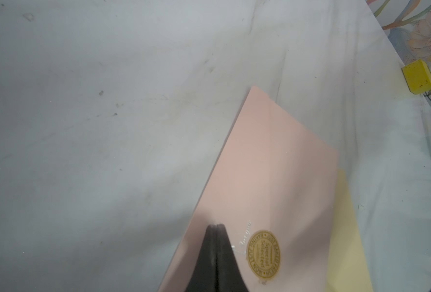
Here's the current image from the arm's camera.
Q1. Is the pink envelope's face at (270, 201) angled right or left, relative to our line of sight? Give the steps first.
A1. Normal (right, down, forward): [0.40, -0.25, -0.88]
Result: Right

